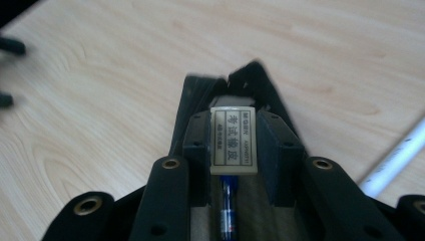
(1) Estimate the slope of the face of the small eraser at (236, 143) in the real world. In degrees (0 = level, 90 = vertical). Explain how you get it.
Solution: Normal (right, down, forward): (0.02, -0.40, -0.91)
Up: (-0.17, -0.45, -0.88)
Result: 12°
